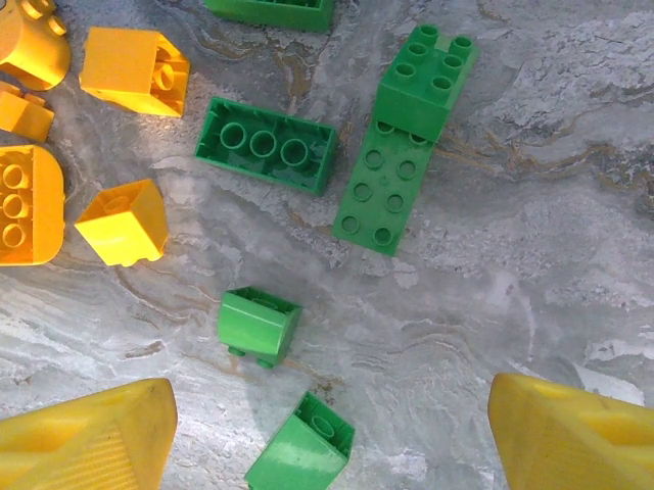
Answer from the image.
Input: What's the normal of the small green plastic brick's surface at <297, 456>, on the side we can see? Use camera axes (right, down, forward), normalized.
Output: x=-0.15, y=-0.03, z=-0.99
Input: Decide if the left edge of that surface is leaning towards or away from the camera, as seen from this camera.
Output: away
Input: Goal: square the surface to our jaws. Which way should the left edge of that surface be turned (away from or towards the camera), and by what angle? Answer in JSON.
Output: {"turn": "towards", "degrees": 8}
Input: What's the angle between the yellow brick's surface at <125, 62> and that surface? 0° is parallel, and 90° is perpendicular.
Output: 1°
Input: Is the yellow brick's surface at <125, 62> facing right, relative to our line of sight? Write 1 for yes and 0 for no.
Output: 0
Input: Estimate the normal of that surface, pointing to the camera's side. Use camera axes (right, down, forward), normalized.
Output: x=-0.15, y=-0.02, z=-0.99
